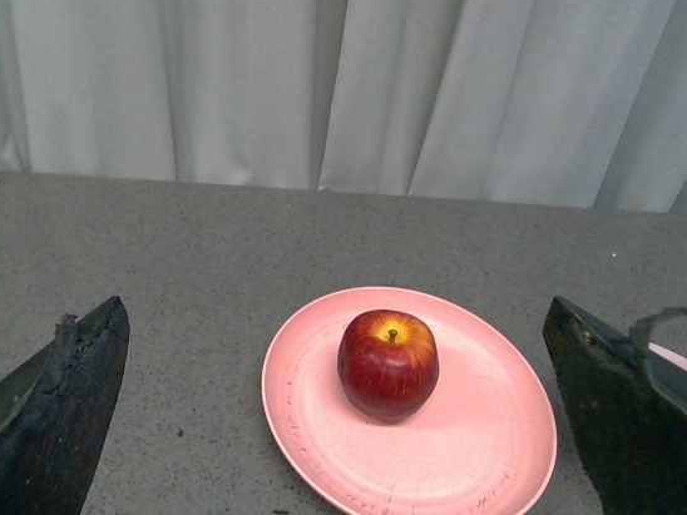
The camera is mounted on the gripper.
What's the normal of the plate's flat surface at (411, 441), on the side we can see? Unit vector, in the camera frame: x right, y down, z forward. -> [0.13, -0.77, -0.63]
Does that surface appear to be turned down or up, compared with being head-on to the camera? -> Up.
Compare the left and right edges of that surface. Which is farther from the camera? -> The right edge.
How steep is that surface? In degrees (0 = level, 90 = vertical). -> 2 deg.
